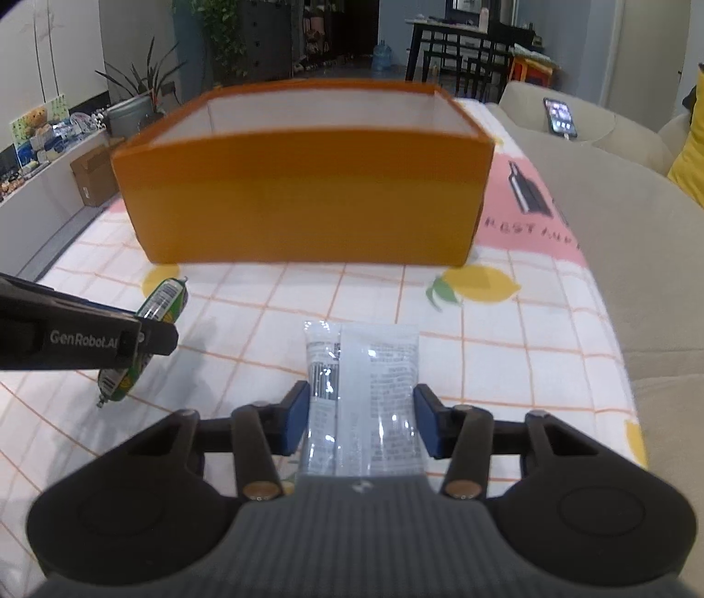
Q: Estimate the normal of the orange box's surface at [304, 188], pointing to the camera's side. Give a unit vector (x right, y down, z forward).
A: [-0.03, 0.71, -0.71]
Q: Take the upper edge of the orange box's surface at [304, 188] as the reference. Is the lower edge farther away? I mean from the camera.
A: yes
